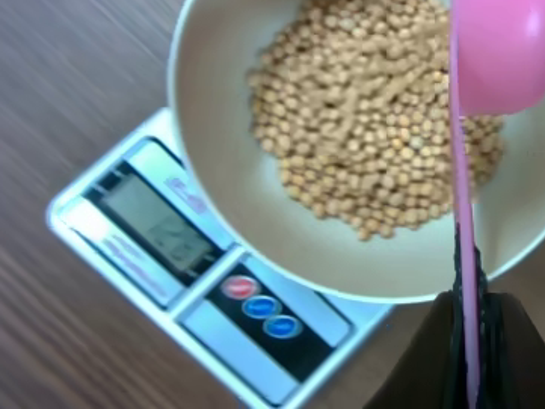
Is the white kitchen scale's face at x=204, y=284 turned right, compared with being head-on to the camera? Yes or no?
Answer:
no
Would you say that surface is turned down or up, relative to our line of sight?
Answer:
down
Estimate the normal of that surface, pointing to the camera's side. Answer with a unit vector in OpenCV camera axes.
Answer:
(-0.20, 0.08, -0.98)
